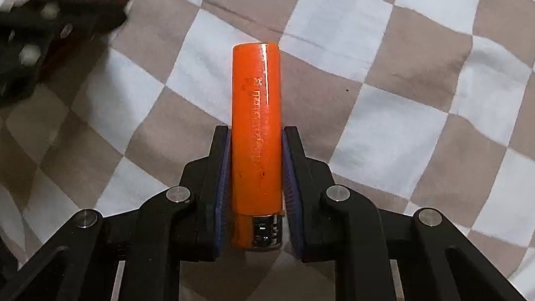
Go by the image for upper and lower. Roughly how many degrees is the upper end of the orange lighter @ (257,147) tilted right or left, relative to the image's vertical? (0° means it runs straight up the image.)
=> 1 degree left
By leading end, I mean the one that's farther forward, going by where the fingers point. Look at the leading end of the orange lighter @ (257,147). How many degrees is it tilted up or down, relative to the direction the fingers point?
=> 62 degrees up
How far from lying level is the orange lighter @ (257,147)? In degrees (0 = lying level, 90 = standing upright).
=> 1 degree
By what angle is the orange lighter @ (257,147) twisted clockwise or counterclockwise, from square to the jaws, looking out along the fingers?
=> 2 degrees counterclockwise
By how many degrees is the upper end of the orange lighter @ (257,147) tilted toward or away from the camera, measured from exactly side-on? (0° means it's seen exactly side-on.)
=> 3 degrees toward
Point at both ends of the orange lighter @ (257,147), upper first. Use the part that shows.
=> (254,43) and (259,249)
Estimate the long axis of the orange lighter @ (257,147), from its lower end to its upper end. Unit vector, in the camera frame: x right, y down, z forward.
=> [-0.03, -1.00, -0.06]
